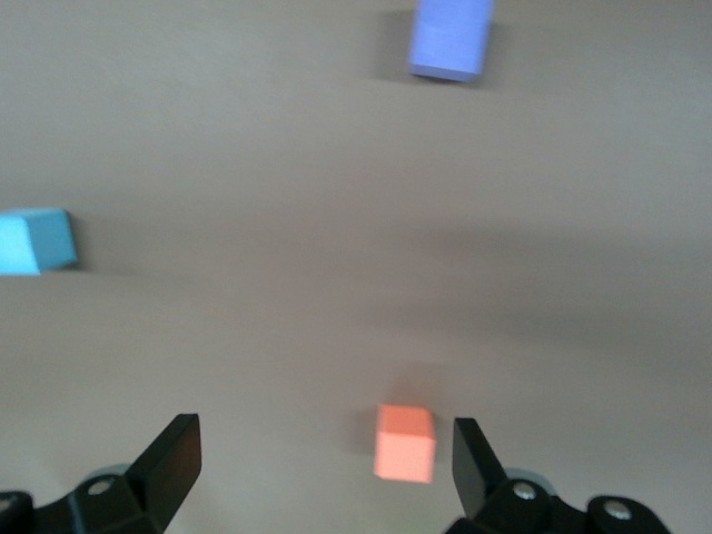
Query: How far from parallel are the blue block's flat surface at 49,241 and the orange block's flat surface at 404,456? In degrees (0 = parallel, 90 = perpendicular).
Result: 89°
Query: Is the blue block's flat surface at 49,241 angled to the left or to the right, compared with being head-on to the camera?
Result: right
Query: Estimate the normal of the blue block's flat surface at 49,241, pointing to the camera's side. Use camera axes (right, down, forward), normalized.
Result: (1.00, -0.03, -0.09)
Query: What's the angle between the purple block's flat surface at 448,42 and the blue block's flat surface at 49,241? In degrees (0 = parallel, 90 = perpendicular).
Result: 87°
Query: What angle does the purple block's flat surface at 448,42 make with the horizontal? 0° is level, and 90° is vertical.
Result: 2°
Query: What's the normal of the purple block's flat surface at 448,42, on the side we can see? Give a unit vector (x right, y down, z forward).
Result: (-0.03, 0.30, -0.95)
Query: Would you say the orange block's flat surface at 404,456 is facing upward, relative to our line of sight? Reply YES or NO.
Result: NO
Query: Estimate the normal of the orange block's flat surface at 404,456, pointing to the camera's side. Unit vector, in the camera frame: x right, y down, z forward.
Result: (-0.07, 0.23, -0.97)
